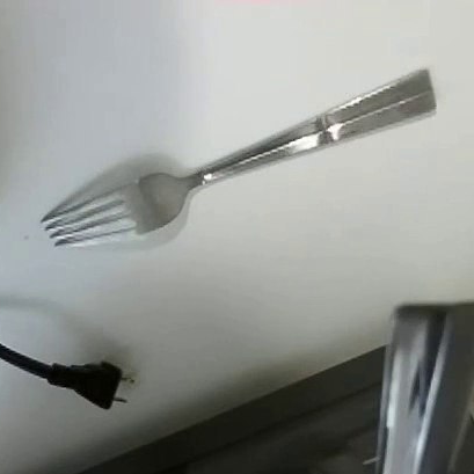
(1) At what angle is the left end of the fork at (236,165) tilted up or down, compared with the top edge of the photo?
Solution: 22° down
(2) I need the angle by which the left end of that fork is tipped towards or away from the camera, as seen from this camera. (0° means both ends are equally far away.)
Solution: 0°
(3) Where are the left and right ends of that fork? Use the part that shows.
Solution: (49,240) and (432,86)
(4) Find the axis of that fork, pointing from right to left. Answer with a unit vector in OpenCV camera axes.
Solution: [-0.93, 0.36, 0.02]
